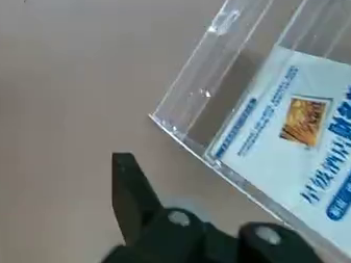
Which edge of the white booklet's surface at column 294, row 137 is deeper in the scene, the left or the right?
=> left
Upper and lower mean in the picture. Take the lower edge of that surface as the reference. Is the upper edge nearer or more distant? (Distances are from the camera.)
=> more distant
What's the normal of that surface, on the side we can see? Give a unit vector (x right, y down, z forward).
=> x=-0.67, y=-0.35, z=-0.65
